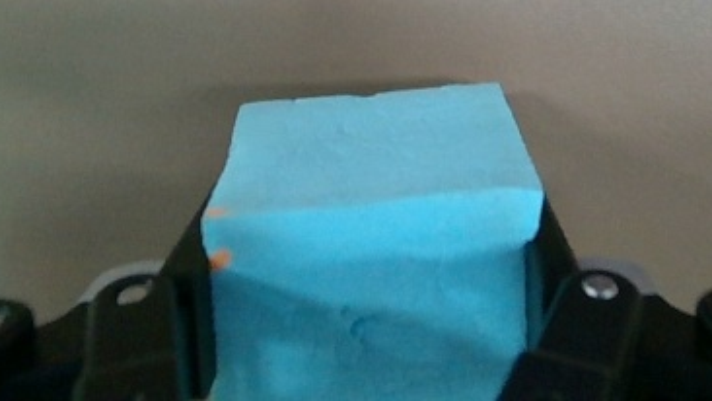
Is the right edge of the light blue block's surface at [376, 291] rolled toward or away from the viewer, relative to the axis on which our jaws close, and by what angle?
Away by 5°

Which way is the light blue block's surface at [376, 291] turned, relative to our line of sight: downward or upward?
Down

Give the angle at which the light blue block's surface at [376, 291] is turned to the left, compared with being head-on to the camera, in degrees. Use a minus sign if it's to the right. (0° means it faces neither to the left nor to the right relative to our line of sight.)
-2

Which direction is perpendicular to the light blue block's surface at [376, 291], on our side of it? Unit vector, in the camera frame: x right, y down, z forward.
[0.01, 0.43, -0.90]

